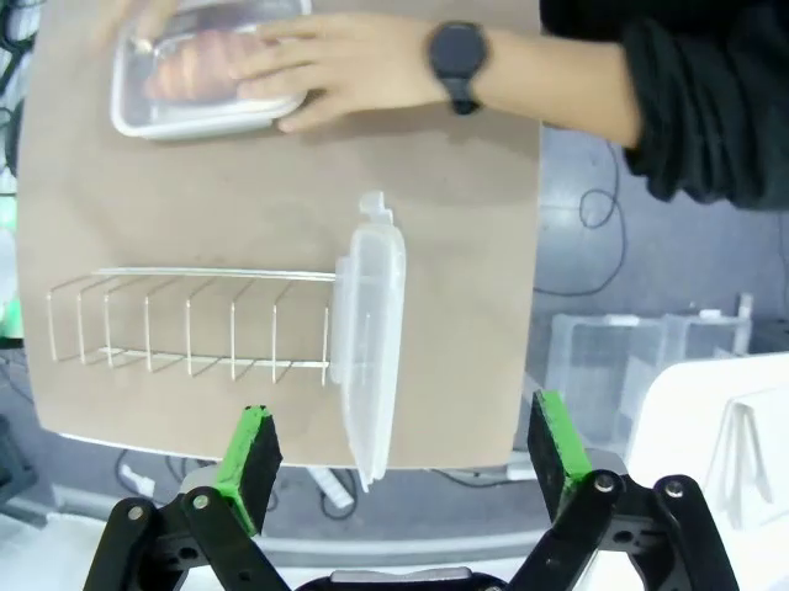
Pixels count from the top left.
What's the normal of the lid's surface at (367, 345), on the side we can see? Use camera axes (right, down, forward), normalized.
[-0.96, -0.05, -0.27]
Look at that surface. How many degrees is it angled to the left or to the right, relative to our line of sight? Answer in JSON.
{"direction": "left", "degrees": 78}
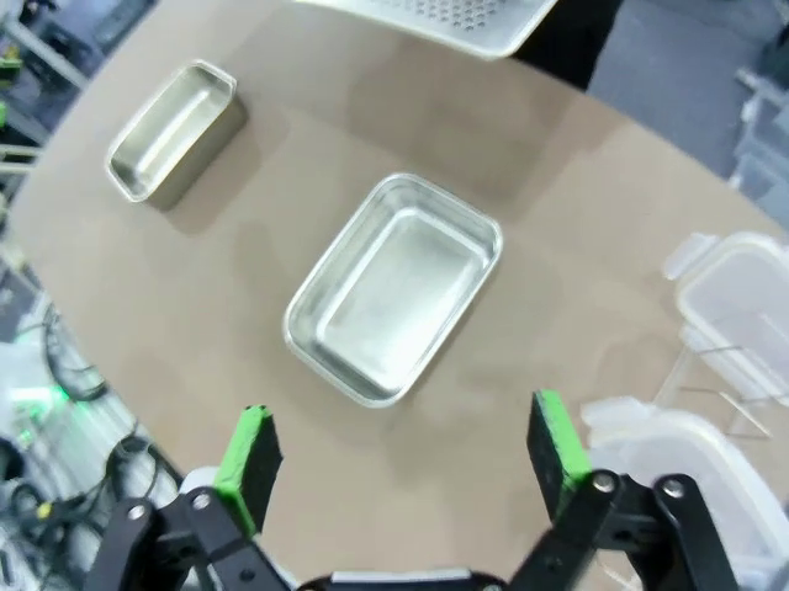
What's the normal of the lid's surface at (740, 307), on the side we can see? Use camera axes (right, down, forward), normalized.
[-0.62, 0.75, -0.22]
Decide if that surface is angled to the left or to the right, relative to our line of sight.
Left
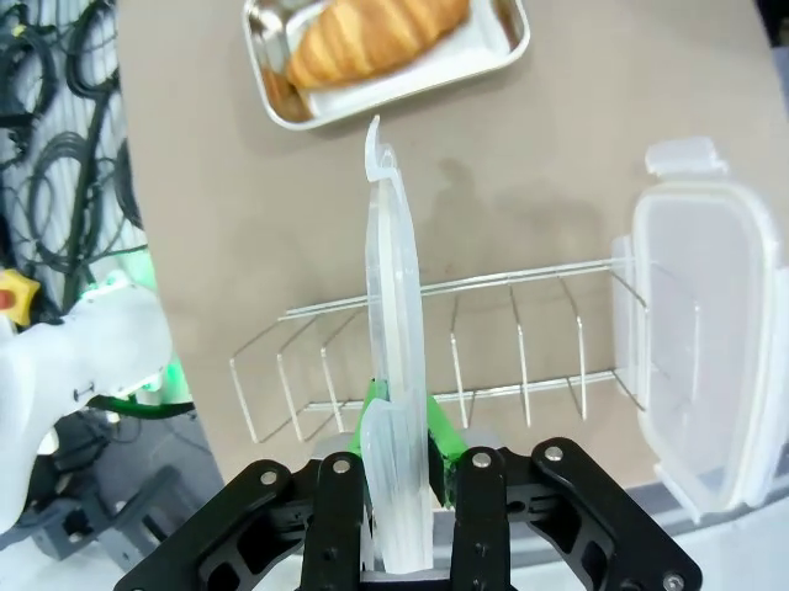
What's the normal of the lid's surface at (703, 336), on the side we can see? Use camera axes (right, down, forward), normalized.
[-0.98, 0.16, 0.09]
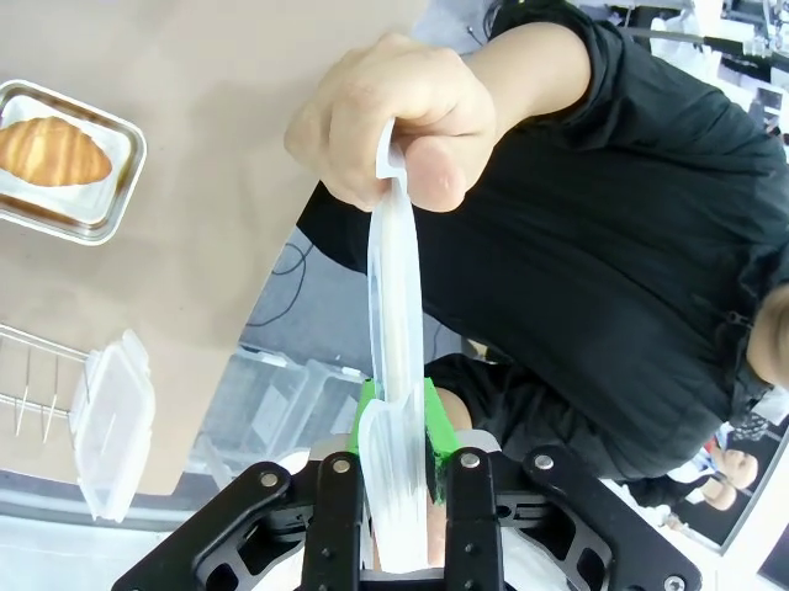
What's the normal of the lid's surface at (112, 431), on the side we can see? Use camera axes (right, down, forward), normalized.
[-0.50, -0.28, -0.82]
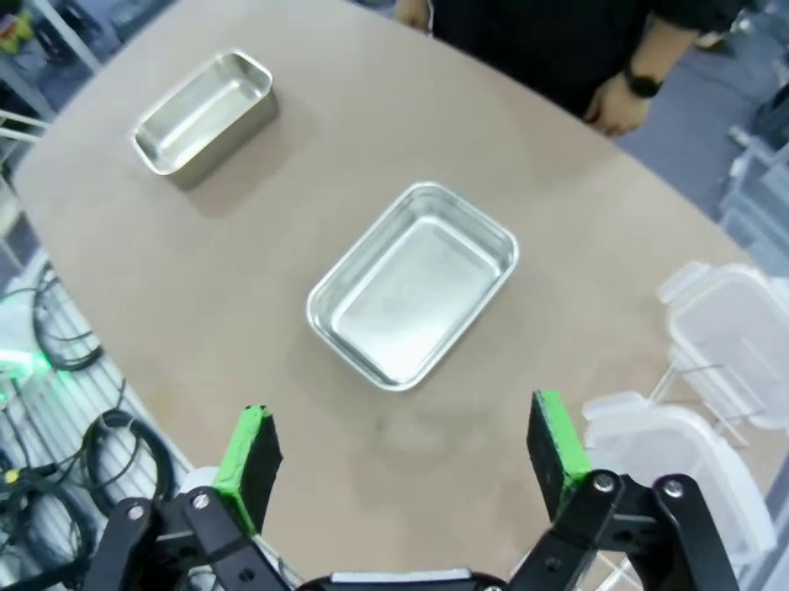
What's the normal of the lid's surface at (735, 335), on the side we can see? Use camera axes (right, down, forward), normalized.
[-0.69, 0.66, -0.30]
